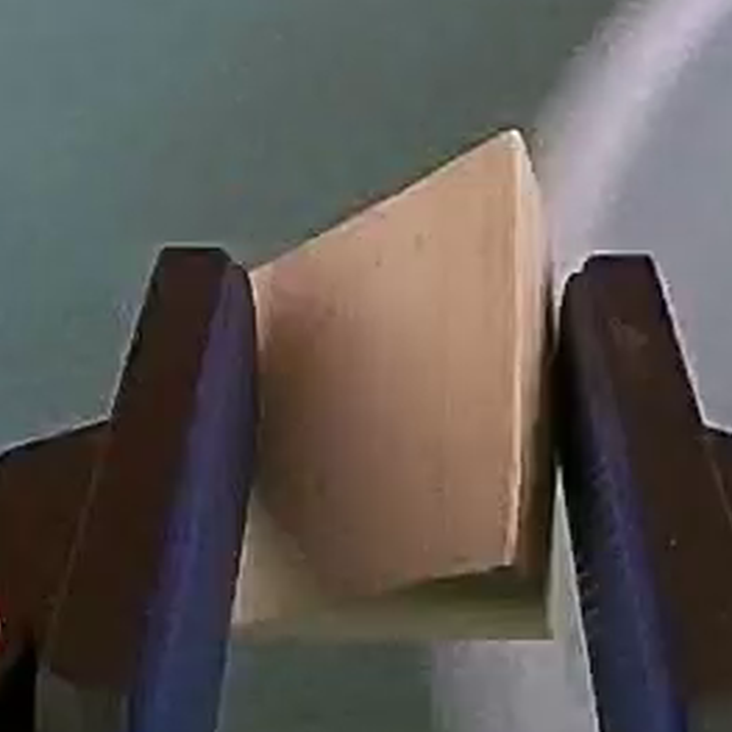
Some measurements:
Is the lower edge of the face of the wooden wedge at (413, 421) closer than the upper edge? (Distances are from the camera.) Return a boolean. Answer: True
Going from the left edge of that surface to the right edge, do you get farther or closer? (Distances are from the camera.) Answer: Closer
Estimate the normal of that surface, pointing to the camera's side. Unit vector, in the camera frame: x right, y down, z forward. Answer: x=-0.71, y=-0.32, z=-0.63
